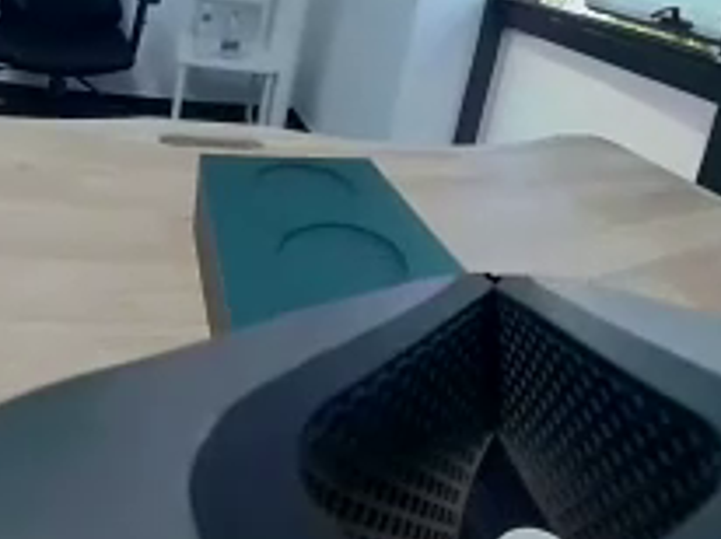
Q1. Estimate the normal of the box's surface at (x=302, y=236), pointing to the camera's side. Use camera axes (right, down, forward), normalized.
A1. x=0.14, y=-0.82, z=-0.55

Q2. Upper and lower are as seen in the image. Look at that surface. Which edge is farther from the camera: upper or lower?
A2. the upper edge

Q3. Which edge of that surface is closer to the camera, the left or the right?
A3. the left edge

